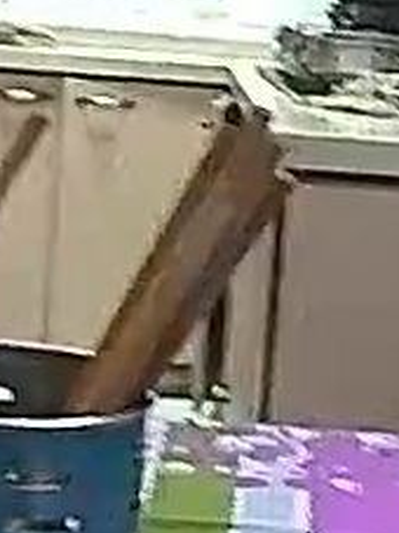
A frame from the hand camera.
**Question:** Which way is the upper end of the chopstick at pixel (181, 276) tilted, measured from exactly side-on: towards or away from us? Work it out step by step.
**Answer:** Ends: upper (271, 129); lower (92, 423)
Axis, lower to upper (right, down, forward): [0.52, -0.84, -0.17]
Result: towards us

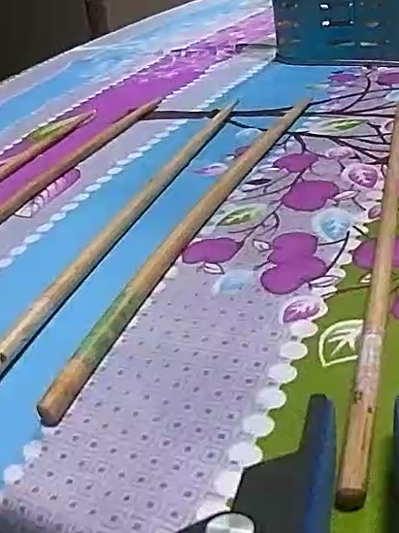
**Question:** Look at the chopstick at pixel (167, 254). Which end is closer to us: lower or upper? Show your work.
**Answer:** Ends: upper (307, 96); lower (39, 421)
Axis, lower to upper (right, down, forward): [0.42, -0.56, 0.71]
Result: the lower end

